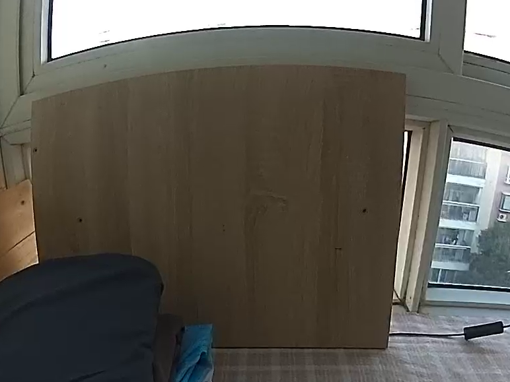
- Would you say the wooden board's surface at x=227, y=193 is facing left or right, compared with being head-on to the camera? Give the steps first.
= Normal (right, down, forward): x=-0.09, y=0.04, z=-1.00
Result: Left.
